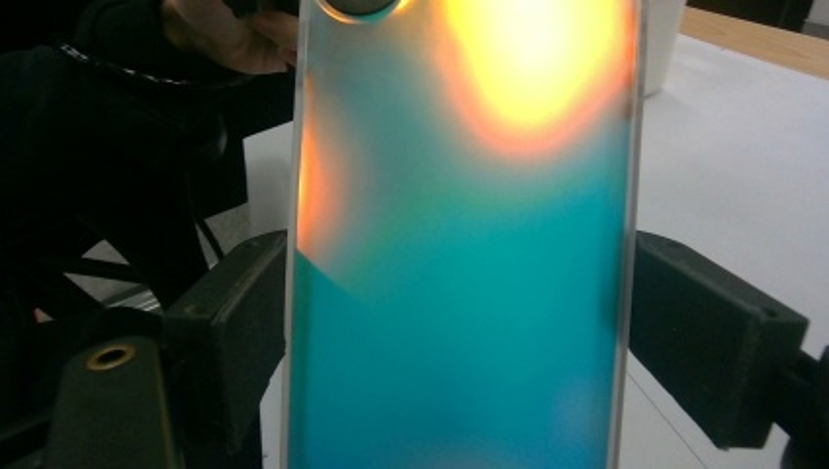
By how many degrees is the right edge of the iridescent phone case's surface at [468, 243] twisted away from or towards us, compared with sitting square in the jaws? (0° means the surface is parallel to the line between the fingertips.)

towards by 1 degree

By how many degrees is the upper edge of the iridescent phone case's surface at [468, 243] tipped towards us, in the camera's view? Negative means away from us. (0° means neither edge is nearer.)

5

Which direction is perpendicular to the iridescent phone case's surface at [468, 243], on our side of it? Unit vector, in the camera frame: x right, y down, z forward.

[-0.01, 0.06, -1.00]

